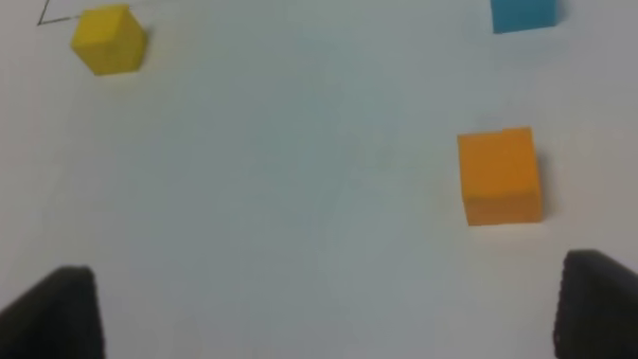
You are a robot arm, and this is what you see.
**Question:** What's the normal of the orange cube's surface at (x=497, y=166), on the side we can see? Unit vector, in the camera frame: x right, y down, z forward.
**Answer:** (-0.26, -0.46, -0.85)

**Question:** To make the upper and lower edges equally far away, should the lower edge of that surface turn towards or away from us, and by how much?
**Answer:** Turn it away from us by 29 degrees

